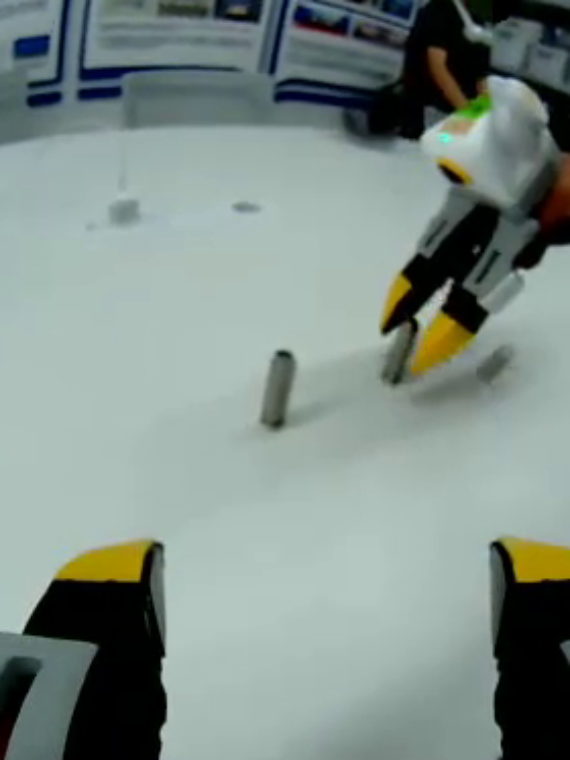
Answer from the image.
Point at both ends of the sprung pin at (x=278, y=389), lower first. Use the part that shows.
(x=269, y=428) and (x=286, y=349)
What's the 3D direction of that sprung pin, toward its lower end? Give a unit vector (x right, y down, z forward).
(-0.16, 0.74, 0.65)
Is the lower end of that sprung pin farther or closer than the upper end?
Farther.
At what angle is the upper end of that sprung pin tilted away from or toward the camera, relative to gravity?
Away by 2 degrees.
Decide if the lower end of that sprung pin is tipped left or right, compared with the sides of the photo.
Left.
